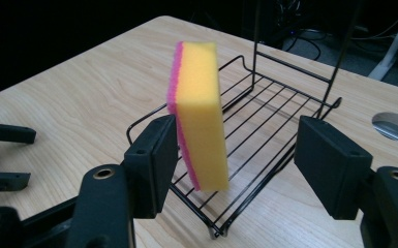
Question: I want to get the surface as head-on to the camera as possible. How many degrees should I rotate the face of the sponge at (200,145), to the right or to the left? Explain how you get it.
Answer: Normal (right, down, forward): [-0.07, 0.74, -0.67]
Result: Turn it 6° right

